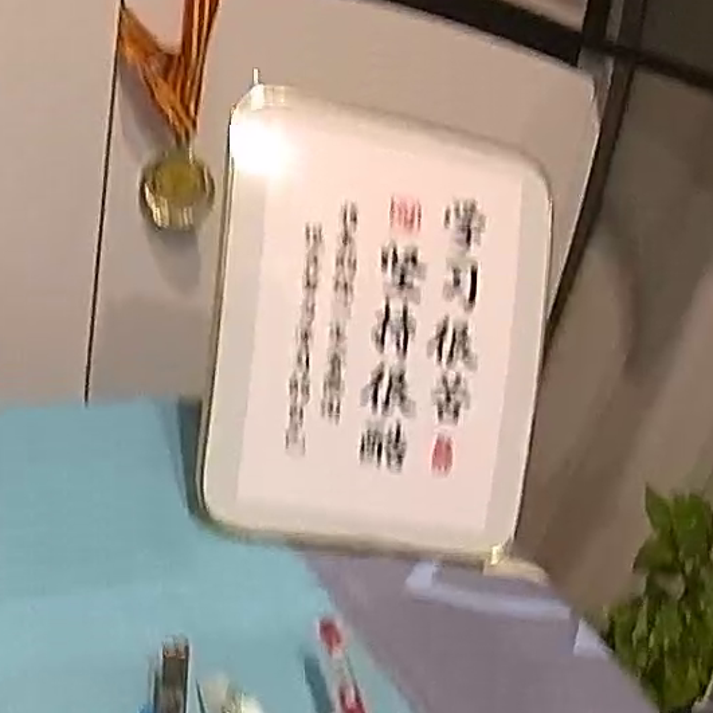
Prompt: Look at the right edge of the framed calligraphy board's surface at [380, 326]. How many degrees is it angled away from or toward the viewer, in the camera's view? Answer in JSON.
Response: {"direction": "away", "degrees": 20}

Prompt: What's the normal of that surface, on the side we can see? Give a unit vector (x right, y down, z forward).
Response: x=0.31, y=-0.02, z=-0.95

